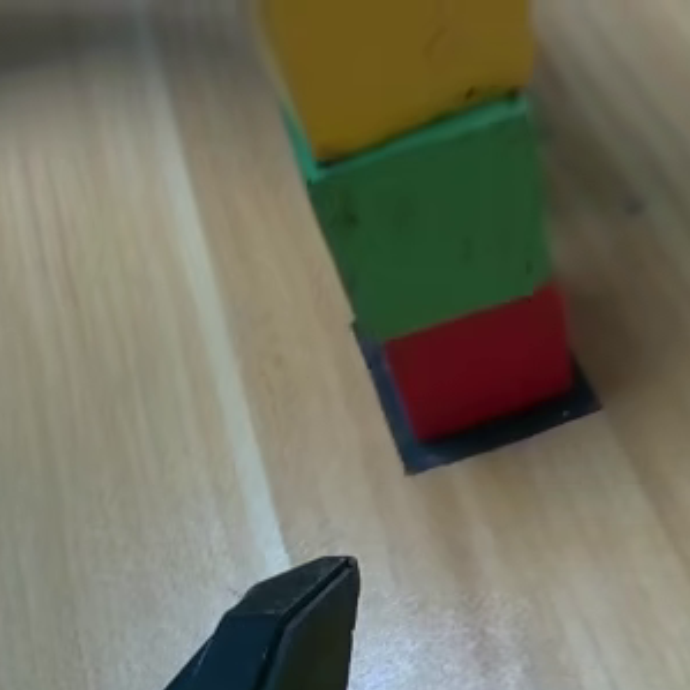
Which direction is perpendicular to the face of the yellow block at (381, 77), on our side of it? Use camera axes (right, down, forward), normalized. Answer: x=0.22, y=0.66, z=-0.72
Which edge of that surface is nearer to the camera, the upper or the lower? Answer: Upper
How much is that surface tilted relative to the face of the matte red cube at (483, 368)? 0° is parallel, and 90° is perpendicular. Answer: 2°
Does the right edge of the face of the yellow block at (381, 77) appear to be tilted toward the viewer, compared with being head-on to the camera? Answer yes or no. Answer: No
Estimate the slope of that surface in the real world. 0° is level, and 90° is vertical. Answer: 88°
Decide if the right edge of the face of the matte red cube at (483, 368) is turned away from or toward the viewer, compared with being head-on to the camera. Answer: Away
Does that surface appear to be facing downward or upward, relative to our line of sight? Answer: Down
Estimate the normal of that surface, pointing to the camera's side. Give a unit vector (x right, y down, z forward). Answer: x=0.21, y=0.68, z=-0.70
